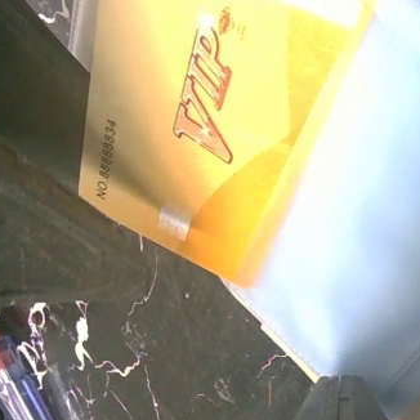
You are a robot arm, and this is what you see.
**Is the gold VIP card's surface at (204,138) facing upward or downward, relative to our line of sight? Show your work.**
Normal (right, down, forward): x=-0.42, y=0.45, z=-0.79
Result: Downward.

